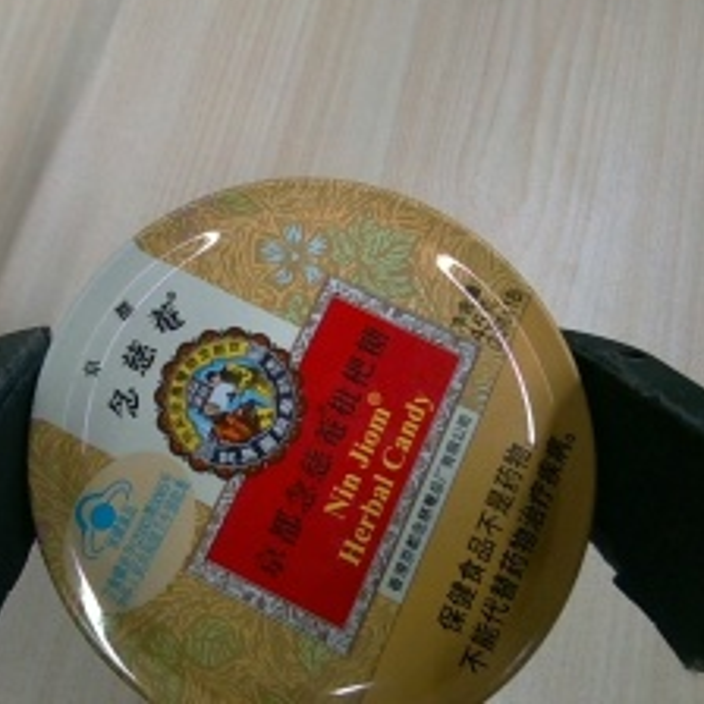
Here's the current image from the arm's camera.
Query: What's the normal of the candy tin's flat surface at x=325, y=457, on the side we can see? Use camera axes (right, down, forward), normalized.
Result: (0.16, -0.11, -0.98)
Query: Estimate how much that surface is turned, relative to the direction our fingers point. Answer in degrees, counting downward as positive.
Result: -26
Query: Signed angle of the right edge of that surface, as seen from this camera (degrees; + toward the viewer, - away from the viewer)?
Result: -7
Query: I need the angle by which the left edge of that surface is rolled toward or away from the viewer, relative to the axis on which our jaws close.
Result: 0°.
